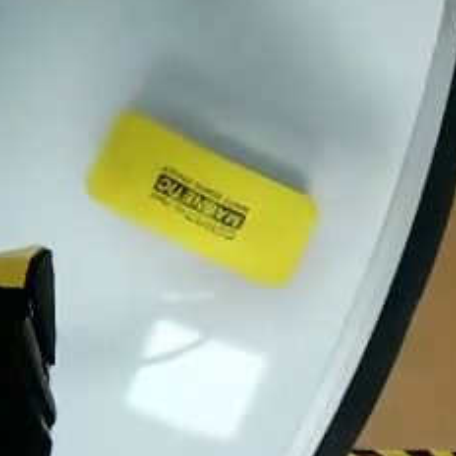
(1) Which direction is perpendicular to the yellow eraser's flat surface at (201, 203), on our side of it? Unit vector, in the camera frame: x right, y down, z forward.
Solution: (0.04, 0.05, -1.00)
